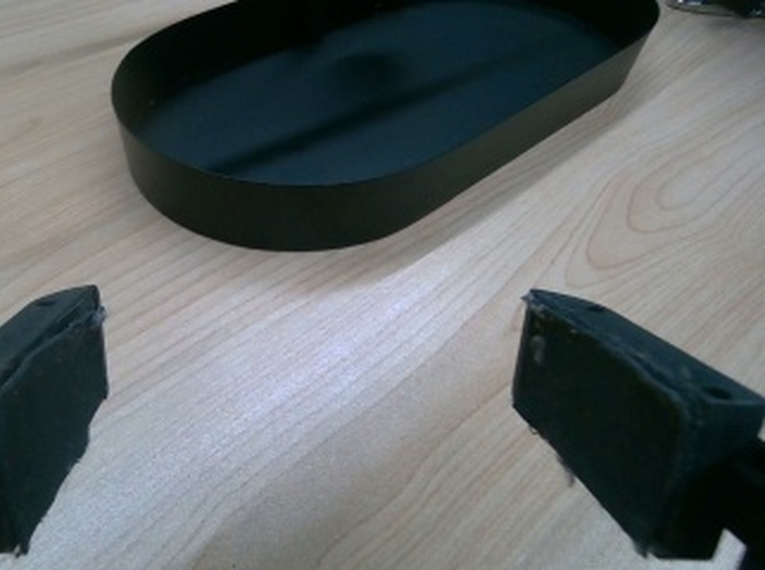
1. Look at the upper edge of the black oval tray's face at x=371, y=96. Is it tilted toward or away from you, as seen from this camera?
Away
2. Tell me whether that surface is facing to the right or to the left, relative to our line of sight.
Right
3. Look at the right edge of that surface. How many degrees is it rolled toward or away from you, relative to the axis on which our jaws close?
0 deg
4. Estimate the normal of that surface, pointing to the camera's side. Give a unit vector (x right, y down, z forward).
[0.17, -0.64, -0.75]
